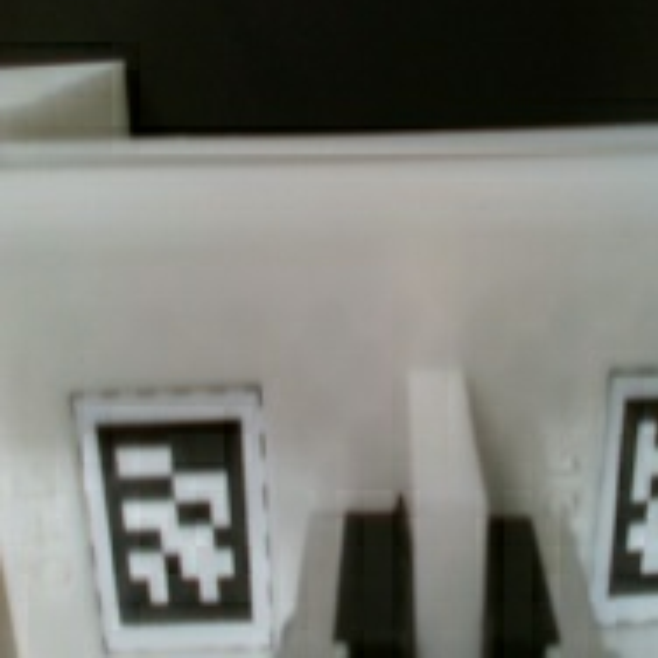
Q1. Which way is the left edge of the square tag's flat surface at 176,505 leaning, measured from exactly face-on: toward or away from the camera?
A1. away

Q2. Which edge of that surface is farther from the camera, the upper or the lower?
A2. lower

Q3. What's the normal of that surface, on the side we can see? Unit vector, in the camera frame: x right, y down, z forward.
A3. [-0.09, 0.41, -0.91]

